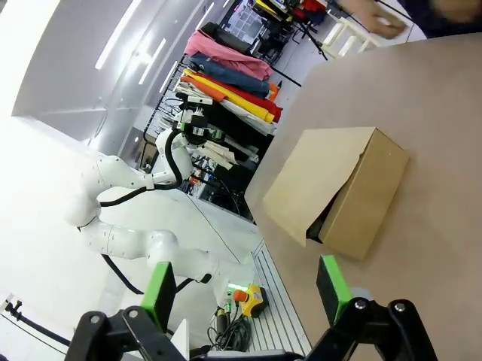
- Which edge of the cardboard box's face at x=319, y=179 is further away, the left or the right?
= Left
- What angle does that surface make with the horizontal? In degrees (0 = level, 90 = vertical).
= 1°
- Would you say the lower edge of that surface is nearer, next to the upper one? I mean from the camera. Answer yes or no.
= Yes
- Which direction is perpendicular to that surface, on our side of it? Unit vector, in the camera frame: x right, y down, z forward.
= x=-0.87, y=-0.44, z=-0.24
